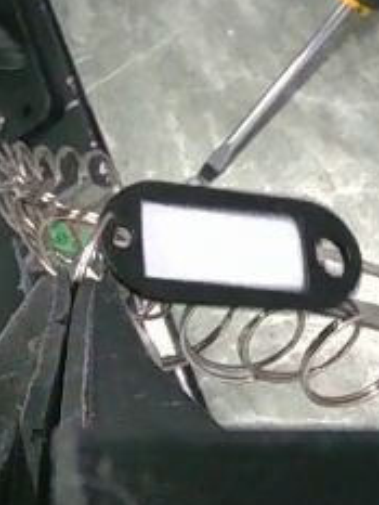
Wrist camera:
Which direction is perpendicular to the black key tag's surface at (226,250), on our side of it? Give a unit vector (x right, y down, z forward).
(0.36, -0.33, -0.87)
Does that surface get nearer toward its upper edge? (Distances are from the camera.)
no
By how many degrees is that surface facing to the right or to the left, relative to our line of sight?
right by 25 degrees
